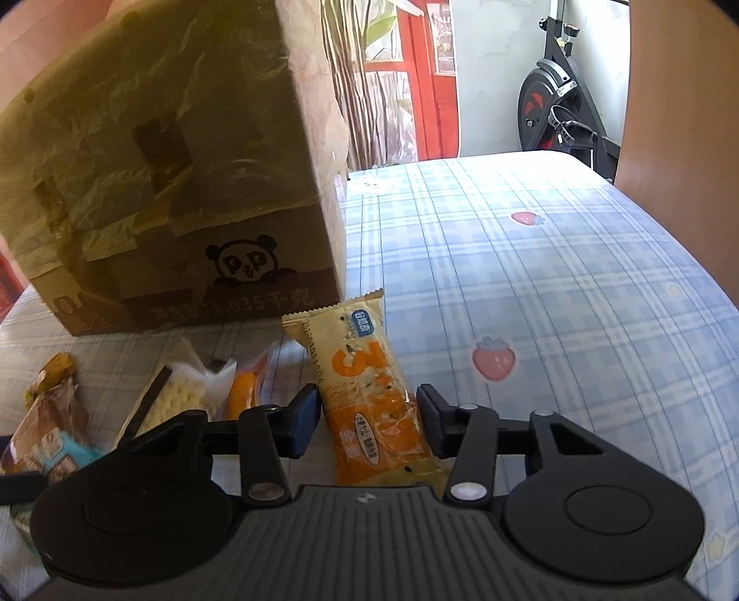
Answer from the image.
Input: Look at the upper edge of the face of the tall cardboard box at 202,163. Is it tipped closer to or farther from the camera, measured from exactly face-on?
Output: closer
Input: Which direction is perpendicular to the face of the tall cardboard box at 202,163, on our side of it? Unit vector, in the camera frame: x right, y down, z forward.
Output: [0.05, 0.69, -0.72]
